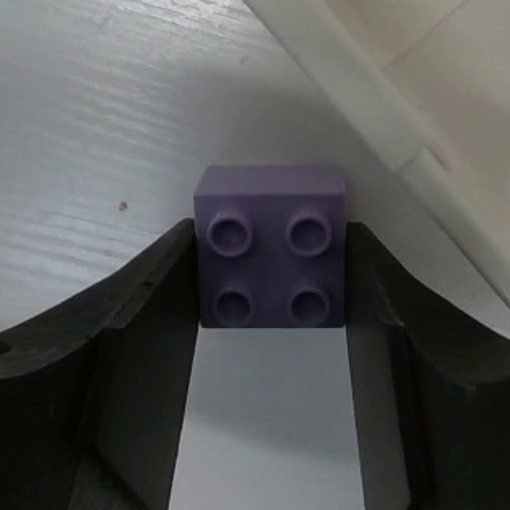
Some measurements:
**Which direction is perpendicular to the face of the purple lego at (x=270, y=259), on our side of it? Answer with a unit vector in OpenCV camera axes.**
(-0.07, 0.37, -0.93)

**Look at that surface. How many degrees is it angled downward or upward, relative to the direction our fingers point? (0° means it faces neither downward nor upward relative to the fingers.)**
Up by 37°.

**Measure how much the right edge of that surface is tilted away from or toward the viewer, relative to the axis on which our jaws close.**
0°.

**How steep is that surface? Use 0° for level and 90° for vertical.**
4°.

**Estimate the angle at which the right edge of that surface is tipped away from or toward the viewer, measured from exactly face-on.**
Toward by 3°.

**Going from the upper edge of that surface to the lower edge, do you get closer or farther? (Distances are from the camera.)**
Farther.

